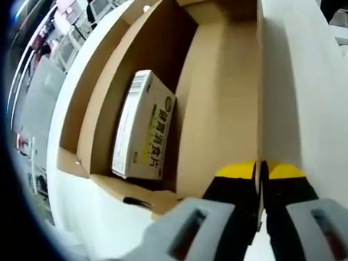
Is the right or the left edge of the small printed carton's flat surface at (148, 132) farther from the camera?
right
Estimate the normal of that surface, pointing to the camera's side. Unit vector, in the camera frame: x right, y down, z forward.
(0.83, 0.06, -0.55)
